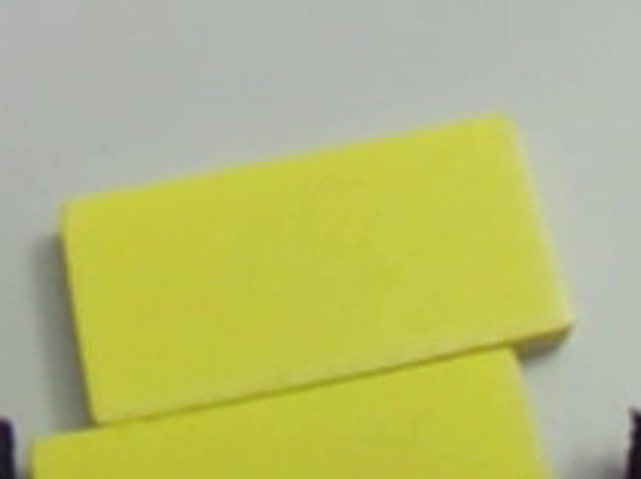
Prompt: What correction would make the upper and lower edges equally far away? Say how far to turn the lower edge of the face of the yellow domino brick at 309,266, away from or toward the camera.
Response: turn it 19 degrees away from the camera

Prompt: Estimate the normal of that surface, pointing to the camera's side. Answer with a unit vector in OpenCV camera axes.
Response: x=-0.01, y=-0.34, z=-0.94

